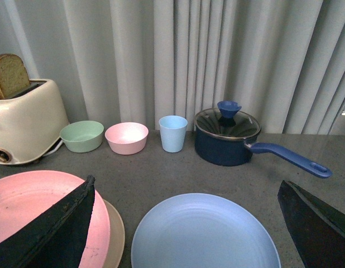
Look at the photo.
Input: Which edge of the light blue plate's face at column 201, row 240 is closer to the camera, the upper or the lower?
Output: Lower.
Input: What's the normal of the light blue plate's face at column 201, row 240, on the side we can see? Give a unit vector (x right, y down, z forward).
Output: (0.03, -0.86, -0.52)
